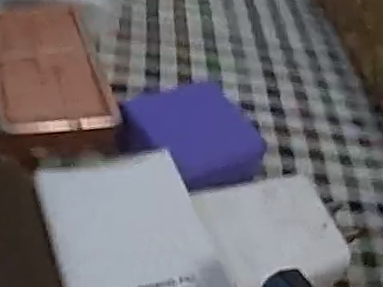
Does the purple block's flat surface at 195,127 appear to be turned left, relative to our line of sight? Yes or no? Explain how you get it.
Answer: Normal (right, down, forward): x=0.23, y=-0.68, z=-0.70
Result: no
